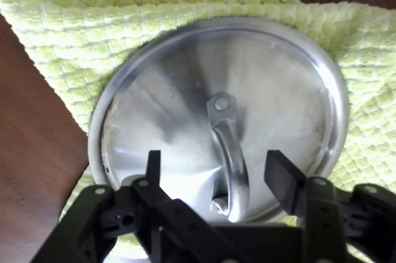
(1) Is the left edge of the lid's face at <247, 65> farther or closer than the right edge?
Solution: closer
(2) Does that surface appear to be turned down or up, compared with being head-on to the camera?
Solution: down
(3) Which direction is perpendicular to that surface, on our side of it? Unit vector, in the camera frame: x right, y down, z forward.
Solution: (0.22, 0.44, -0.87)
